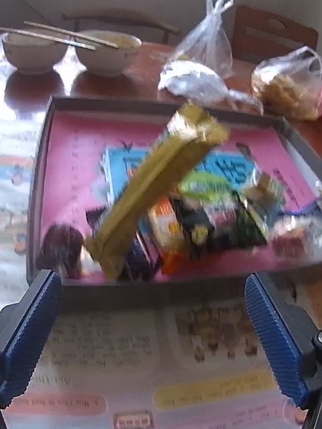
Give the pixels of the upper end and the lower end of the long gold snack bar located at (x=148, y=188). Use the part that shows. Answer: (x=206, y=110) and (x=91, y=266)
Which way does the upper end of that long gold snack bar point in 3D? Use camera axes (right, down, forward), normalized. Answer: (0.60, -0.78, -0.19)
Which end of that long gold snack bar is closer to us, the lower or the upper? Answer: upper
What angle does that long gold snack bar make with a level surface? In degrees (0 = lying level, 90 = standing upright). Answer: 53 degrees
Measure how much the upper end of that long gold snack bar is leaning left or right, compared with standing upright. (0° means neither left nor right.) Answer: right by 26 degrees
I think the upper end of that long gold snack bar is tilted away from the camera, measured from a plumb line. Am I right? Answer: yes
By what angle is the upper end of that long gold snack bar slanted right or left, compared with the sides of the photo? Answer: right by 37 degrees
